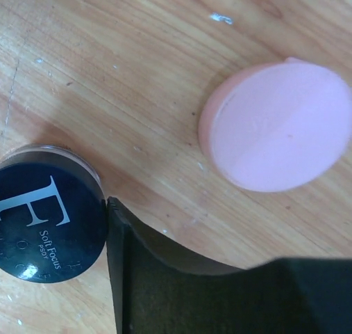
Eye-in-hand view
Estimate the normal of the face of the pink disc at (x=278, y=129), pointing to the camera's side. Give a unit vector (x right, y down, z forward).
x=0.23, y=0.35, z=-0.91
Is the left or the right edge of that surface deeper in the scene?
Right.
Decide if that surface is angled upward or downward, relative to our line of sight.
Down.
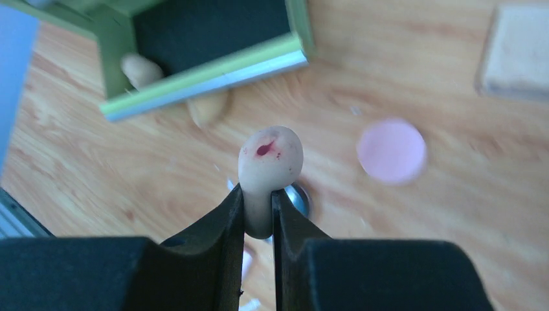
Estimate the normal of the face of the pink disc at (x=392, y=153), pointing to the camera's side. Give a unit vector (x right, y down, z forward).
x=-0.41, y=-0.02, z=-0.91
